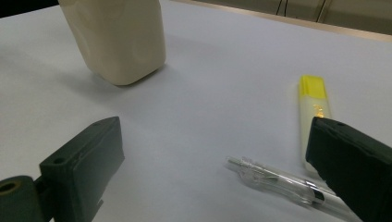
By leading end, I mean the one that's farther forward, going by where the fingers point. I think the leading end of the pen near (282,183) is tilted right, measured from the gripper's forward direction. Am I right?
no
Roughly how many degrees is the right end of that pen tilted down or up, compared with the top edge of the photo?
down by 22°
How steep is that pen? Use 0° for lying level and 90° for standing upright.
5°
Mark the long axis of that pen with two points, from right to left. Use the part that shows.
(359,214) and (225,161)
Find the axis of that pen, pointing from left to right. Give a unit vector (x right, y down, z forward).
[0.86, 0.26, -0.44]
